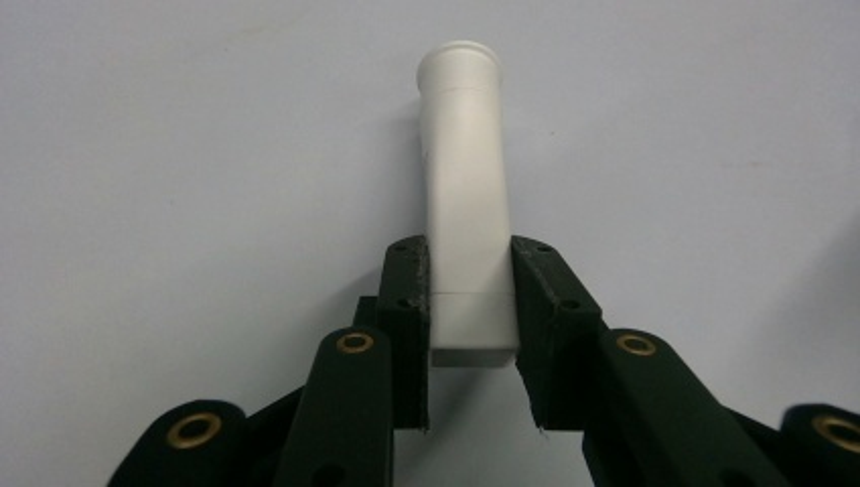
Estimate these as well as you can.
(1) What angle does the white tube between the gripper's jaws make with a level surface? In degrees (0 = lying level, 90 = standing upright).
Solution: 7°.
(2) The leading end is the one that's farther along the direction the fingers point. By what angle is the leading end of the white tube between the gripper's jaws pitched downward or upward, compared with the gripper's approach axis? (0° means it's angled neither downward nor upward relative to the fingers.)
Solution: 51° up.
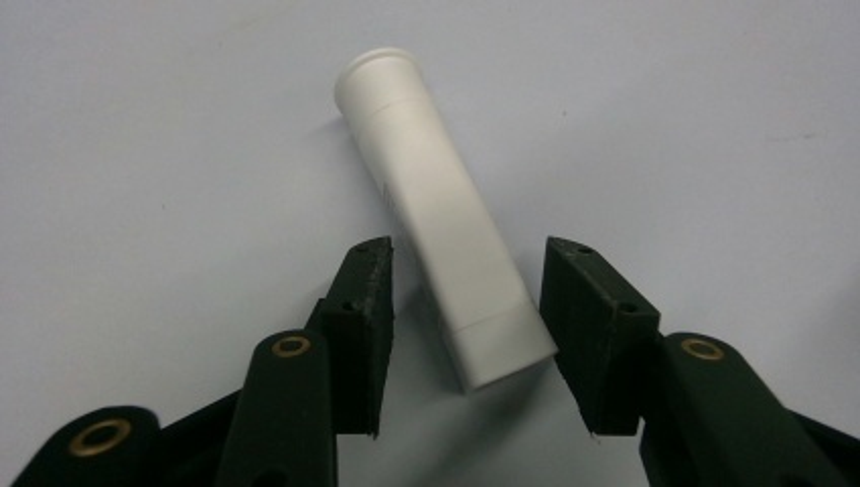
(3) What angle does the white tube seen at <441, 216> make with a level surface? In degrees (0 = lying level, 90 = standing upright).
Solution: 3°.
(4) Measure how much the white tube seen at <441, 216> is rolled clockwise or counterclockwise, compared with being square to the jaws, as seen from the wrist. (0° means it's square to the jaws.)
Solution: 29° CCW.
